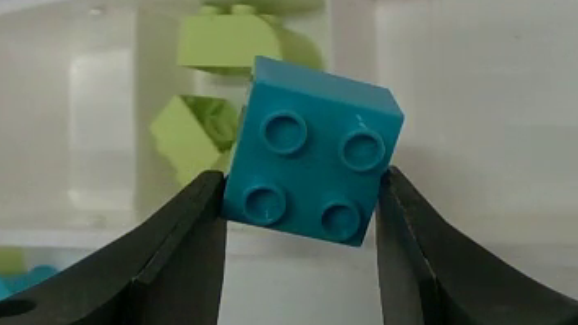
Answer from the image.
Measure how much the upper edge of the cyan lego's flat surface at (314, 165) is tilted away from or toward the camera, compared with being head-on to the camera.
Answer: 21° toward the camera.
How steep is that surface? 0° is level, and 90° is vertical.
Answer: 39°.
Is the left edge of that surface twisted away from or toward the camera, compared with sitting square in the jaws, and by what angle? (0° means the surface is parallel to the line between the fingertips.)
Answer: 5° toward the camera.
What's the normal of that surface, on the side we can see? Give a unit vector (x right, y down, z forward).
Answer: x=0.04, y=0.35, z=-0.94
